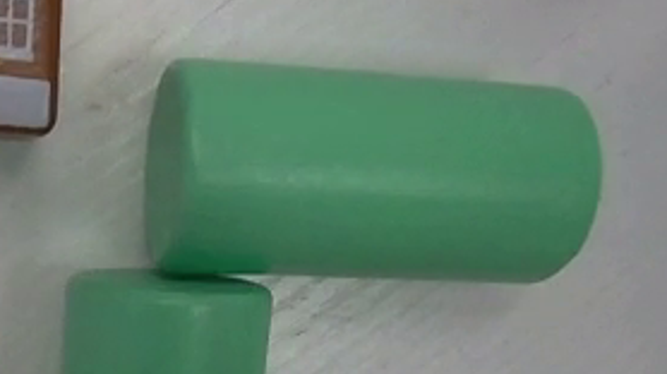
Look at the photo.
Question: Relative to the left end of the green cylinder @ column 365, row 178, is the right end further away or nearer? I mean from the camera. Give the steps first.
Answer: Ends: right column 599, row 196; left column 147, row 162
Axis, left to right (right, down, forward): [0.93, 0.08, 0.35]
Result: Further away.

